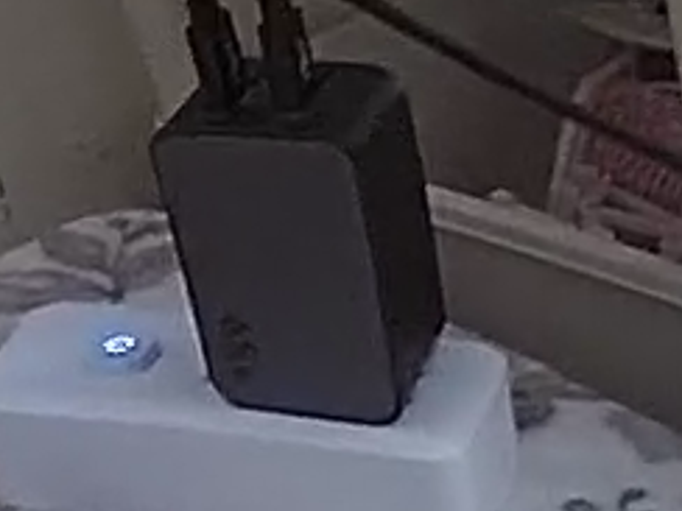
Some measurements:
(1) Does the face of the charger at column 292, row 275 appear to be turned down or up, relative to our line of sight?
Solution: Down.
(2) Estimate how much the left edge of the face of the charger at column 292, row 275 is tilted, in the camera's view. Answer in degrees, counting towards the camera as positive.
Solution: -18
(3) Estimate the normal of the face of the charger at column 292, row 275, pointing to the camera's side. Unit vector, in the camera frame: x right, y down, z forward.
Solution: [-0.25, 0.51, -0.83]
